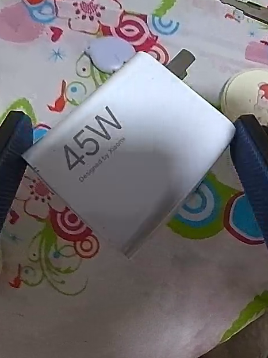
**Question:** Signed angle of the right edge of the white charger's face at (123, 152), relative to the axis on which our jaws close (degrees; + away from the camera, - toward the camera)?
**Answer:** 6

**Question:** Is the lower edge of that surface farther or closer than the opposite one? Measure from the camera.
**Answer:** Closer.

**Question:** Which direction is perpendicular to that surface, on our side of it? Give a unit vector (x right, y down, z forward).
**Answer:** x=0.13, y=-0.16, z=-0.98

